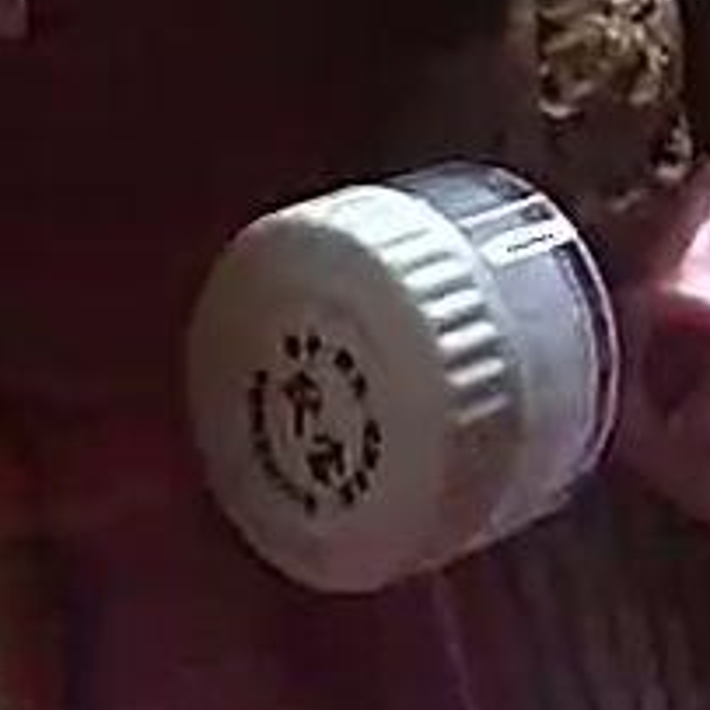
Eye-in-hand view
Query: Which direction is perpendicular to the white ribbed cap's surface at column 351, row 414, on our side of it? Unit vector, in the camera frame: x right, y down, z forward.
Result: x=-0.68, y=0.22, z=-0.70
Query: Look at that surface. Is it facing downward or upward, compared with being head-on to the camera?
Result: Down
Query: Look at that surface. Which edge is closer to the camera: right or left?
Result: Right
